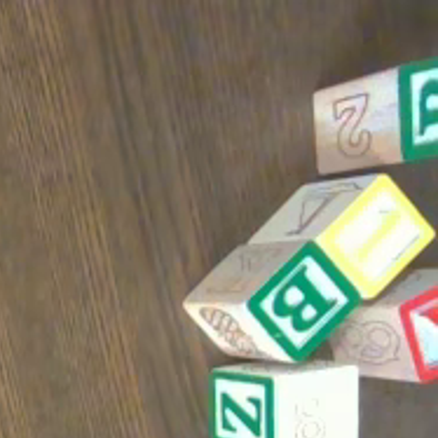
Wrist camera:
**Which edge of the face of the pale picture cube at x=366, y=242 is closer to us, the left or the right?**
The left edge

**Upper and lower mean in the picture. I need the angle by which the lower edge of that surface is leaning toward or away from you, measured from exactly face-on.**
Toward me by 1 degree

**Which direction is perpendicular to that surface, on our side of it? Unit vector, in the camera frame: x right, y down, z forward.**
(0.61, -0.05, -0.79)

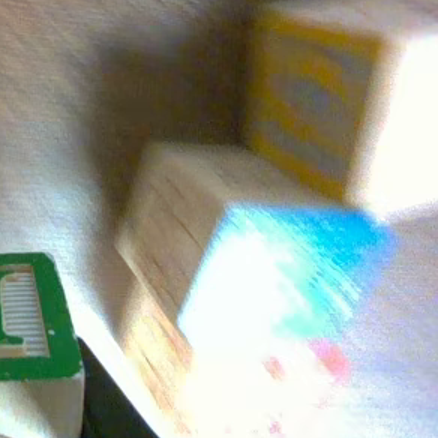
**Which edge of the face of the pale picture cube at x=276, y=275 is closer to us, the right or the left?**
The left edge

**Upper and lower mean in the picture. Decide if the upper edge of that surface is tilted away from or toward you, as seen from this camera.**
Toward me

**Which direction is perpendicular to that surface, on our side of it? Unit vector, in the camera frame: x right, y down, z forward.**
(0.44, 0.50, -0.75)

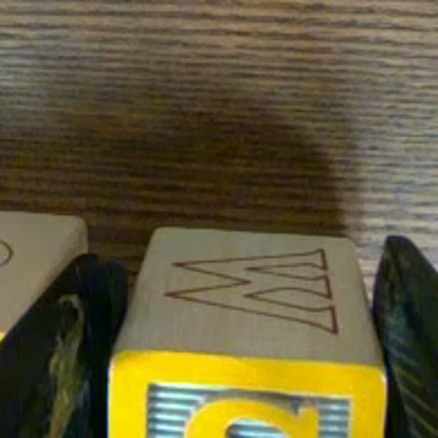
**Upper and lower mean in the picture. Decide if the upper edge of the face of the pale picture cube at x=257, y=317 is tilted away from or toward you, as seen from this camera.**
Away from me

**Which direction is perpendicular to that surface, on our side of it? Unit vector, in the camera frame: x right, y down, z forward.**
(0.03, -0.90, -0.44)

